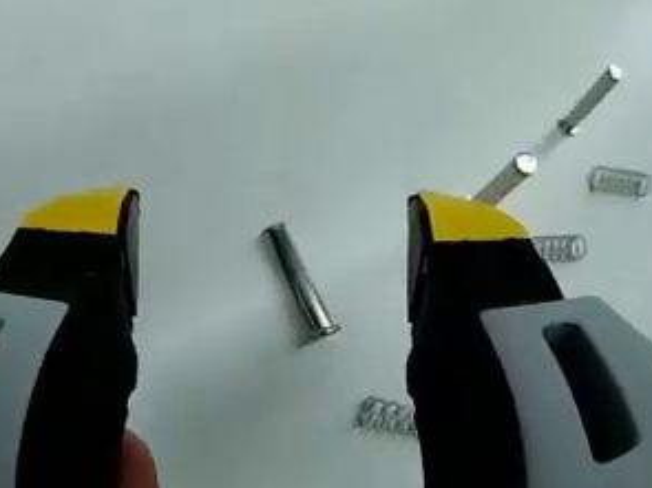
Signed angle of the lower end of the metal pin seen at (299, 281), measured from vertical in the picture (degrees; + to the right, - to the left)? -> 26
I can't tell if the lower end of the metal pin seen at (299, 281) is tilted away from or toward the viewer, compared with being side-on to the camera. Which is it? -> toward
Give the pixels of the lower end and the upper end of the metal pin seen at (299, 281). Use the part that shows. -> (327, 336) and (272, 225)
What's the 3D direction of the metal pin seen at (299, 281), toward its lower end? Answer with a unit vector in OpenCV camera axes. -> (0.44, 0.88, -0.20)
